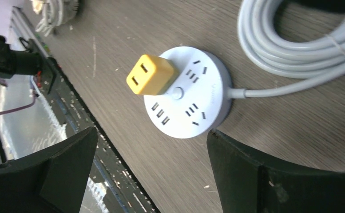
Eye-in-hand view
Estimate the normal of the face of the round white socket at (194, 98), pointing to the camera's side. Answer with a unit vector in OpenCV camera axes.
[-0.57, 0.05, -0.82]

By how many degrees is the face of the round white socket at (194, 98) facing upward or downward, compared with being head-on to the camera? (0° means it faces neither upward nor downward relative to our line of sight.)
down by 1°

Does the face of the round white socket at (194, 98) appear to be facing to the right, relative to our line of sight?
no

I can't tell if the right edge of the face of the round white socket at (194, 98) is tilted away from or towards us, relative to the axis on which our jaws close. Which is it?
towards

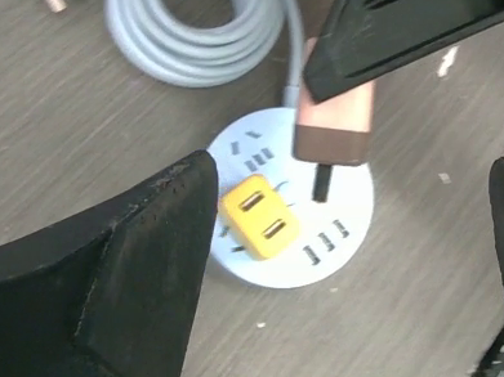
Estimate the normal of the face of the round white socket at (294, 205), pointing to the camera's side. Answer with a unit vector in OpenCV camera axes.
[0.12, -0.14, -0.98]

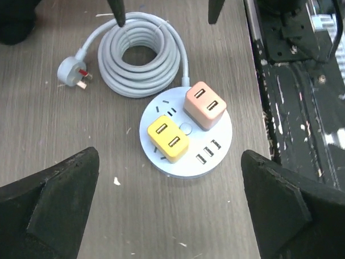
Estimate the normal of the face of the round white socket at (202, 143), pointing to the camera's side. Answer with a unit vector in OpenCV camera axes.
[0.00, -0.27, -0.96]

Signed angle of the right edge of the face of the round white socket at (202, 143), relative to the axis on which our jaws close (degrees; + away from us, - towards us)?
0

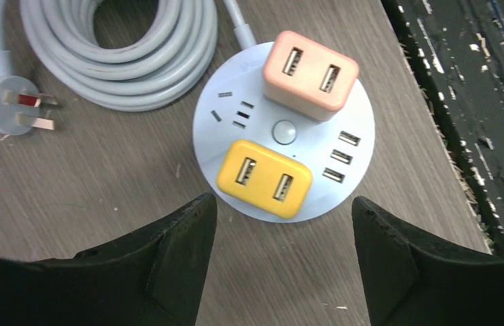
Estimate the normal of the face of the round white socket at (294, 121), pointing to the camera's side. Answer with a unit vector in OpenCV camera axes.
[-0.08, 0.04, -1.00]

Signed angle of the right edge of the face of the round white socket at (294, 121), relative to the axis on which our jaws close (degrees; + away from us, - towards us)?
3

